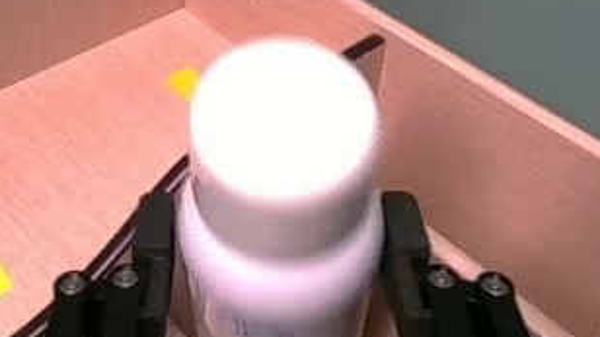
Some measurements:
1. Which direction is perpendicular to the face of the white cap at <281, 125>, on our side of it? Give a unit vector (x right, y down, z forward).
x=0.02, y=-0.56, z=-0.83
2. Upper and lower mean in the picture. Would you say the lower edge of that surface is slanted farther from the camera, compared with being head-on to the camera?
No.
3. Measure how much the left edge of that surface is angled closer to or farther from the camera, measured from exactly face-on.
0°.
